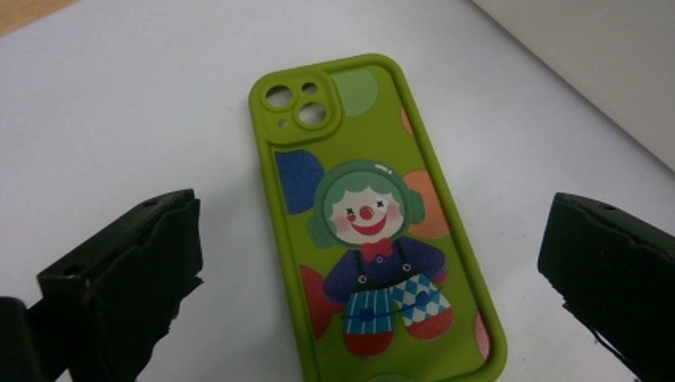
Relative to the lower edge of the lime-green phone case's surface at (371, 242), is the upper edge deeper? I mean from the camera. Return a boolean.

True

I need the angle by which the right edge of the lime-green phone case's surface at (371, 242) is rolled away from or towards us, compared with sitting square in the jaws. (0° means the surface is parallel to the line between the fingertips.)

0°

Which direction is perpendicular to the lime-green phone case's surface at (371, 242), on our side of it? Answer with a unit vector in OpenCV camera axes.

[0.01, -0.34, -0.94]

